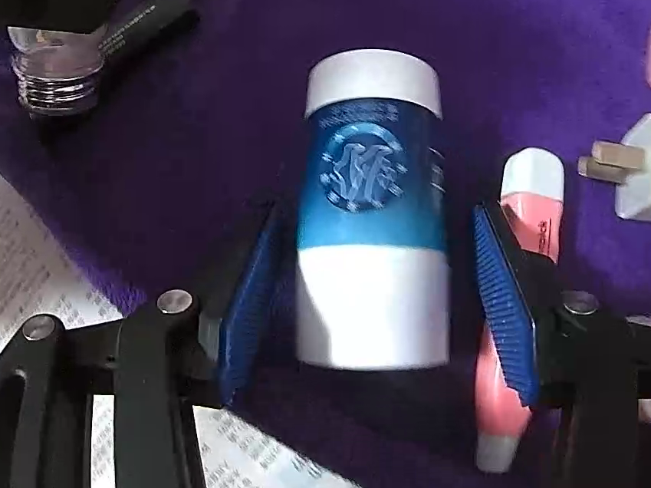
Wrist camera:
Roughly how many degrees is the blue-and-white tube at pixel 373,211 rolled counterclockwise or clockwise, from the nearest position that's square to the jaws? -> counterclockwise by 1°
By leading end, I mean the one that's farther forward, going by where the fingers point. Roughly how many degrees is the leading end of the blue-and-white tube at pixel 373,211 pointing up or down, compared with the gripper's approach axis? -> up by 48°
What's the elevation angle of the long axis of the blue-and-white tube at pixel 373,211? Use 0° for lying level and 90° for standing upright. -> 0°
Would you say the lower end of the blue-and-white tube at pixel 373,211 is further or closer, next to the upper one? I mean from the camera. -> closer
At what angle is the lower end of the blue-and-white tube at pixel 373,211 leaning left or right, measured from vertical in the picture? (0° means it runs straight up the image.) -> right by 1°
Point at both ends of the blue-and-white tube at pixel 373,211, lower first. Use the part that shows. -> 375,371 and 371,49
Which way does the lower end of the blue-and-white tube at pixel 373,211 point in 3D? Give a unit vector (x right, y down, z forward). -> [-0.02, 0.99, -0.15]
